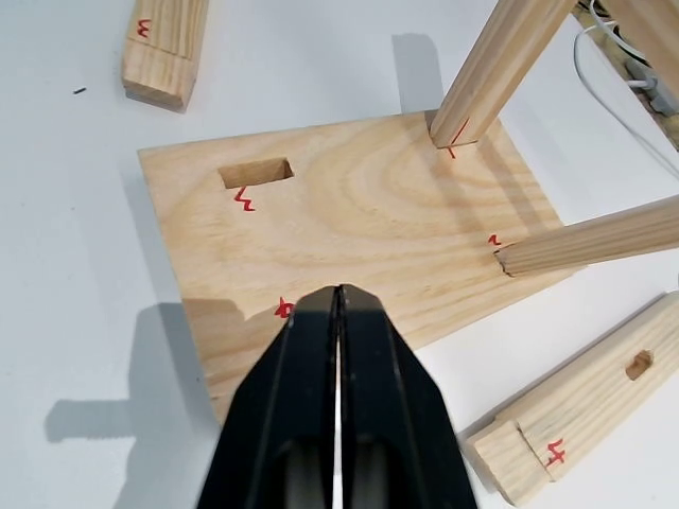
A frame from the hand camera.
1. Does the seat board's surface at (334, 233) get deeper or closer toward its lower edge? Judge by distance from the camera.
closer
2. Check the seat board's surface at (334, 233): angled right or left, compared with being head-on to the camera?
right
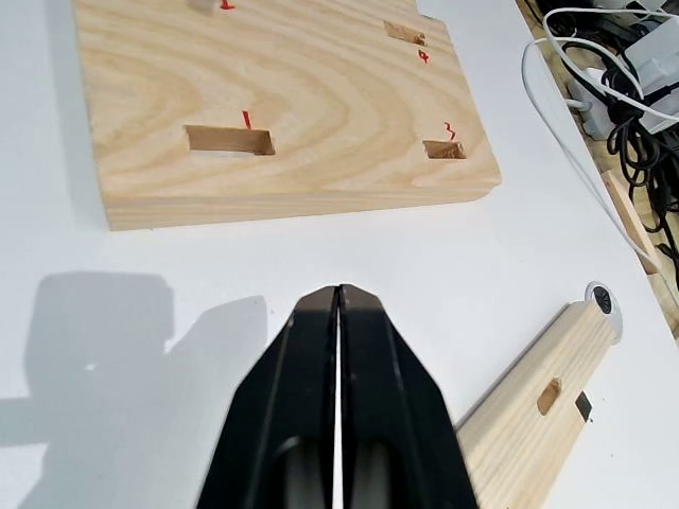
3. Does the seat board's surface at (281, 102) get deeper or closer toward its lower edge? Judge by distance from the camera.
closer
